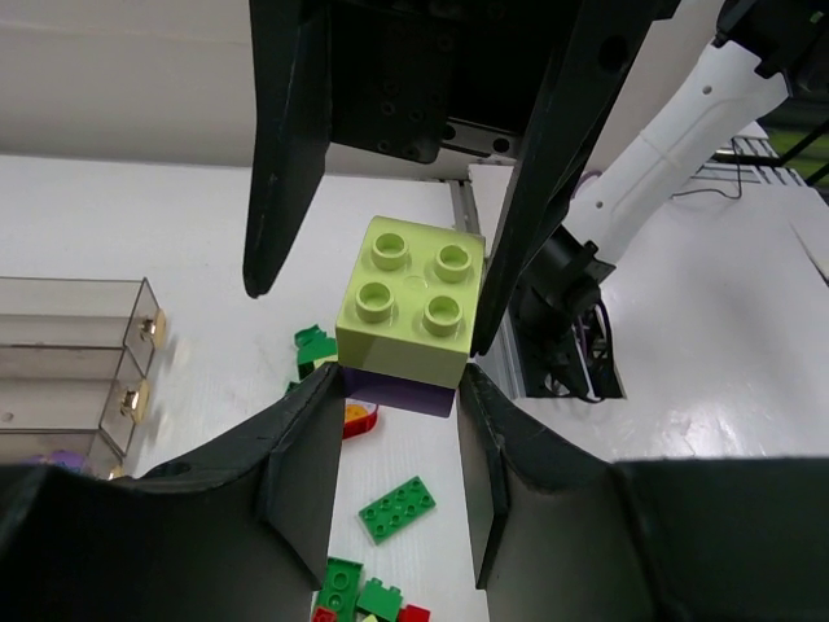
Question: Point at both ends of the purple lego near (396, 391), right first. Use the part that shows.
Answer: (453, 403) and (340, 379)

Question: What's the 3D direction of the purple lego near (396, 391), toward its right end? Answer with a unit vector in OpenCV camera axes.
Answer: x=0.97, y=0.22, z=0.07

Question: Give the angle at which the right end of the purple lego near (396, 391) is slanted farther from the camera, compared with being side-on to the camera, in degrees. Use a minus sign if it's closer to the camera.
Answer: 4

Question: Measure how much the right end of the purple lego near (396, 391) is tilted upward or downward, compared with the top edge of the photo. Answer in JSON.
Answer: {"direction": "down", "degrees": 12}

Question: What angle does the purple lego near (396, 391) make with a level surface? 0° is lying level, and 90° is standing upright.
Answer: 3°

